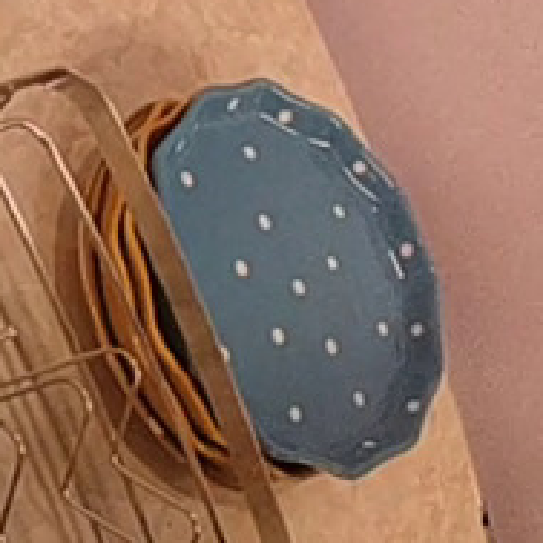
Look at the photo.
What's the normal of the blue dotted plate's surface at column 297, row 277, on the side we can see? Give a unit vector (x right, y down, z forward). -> [0.66, -0.33, -0.67]
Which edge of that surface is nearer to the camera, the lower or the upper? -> the lower edge
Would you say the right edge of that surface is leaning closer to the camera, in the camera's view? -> no
